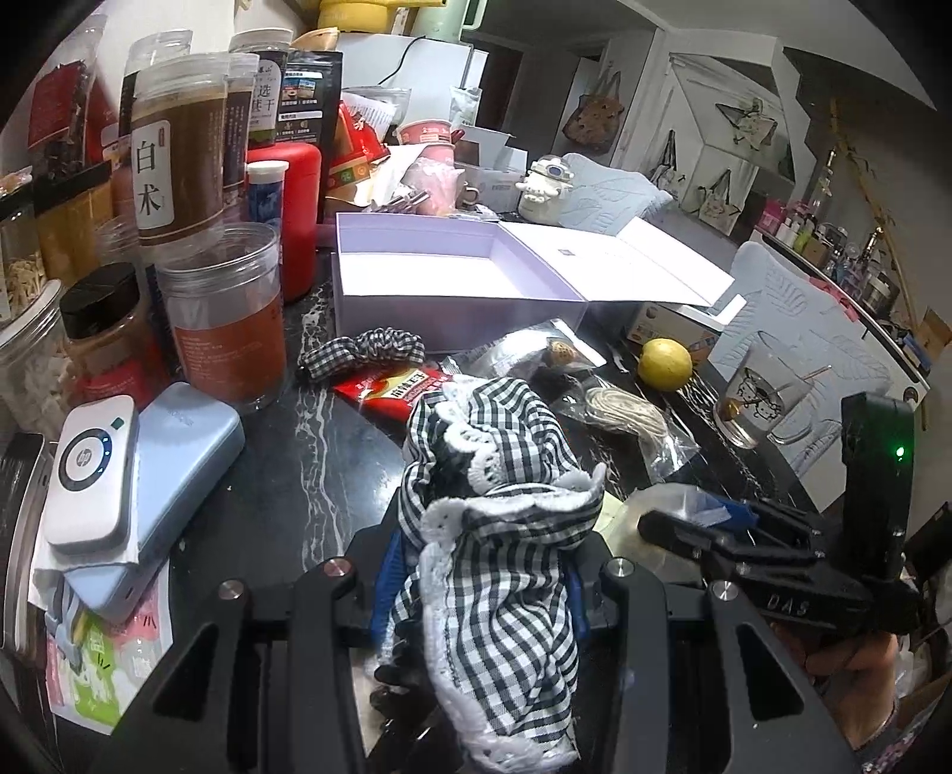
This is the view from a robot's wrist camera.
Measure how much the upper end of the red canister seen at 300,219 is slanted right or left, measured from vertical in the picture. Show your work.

Ends: upper 306,139; lower 300,300
Result: 2 degrees right

